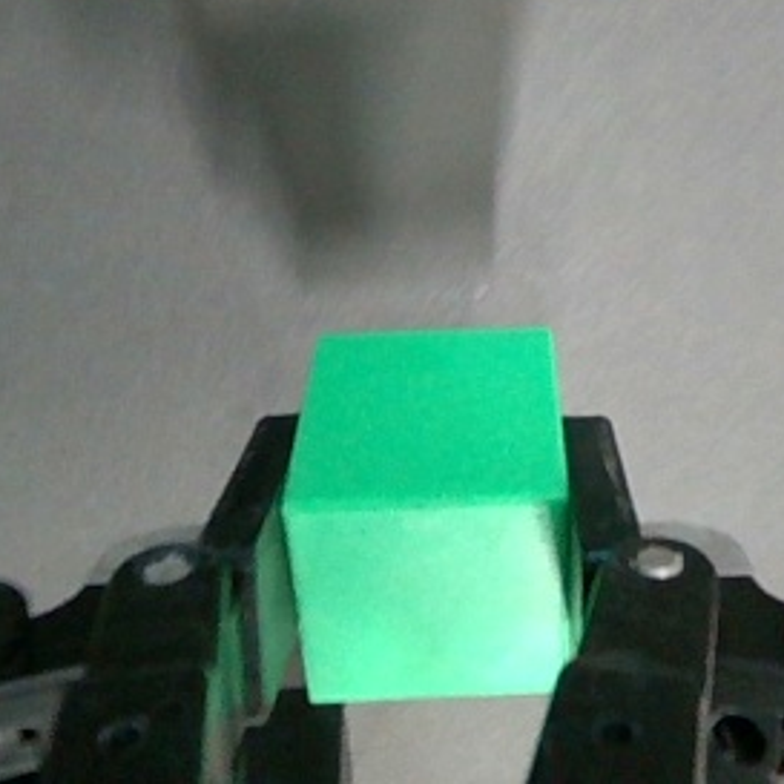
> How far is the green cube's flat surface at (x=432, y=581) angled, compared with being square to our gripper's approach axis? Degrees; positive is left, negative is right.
-3
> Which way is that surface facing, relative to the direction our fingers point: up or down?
Down
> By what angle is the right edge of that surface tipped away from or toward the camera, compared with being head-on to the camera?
Toward by 1°
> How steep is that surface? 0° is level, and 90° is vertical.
7°
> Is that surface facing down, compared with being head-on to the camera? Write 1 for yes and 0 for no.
1
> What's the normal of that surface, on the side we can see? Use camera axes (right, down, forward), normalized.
x=-0.04, y=0.59, z=-0.80
